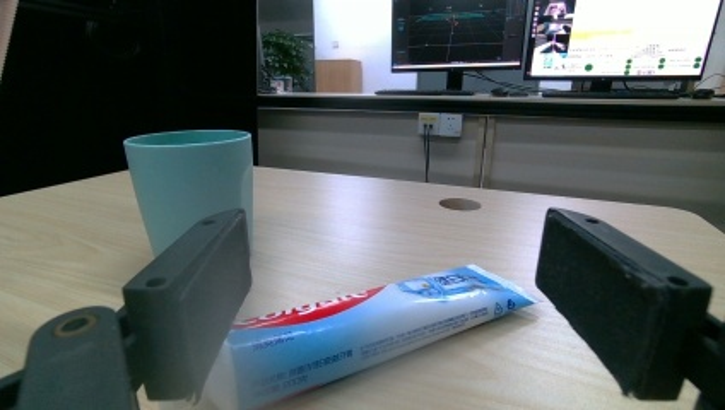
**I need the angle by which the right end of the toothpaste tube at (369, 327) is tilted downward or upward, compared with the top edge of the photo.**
18 degrees up

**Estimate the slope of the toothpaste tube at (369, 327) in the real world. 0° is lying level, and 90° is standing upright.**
5 degrees

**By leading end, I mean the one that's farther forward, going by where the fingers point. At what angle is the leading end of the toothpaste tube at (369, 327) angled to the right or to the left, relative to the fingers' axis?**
58 degrees right

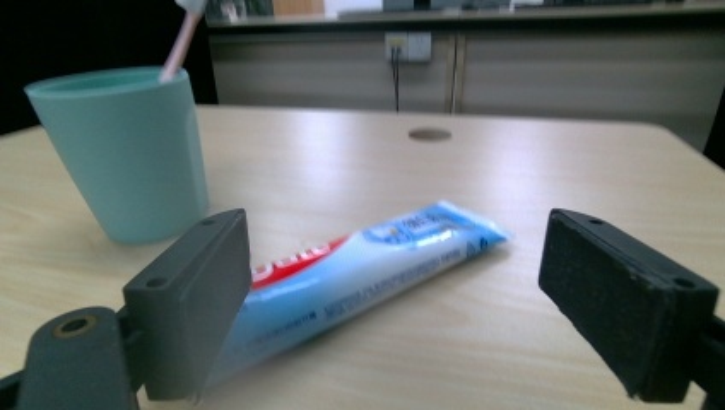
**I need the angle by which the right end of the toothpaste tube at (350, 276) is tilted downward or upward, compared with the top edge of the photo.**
27 degrees up

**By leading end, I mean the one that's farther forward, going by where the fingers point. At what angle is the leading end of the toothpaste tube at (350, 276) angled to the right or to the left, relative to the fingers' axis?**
49 degrees right

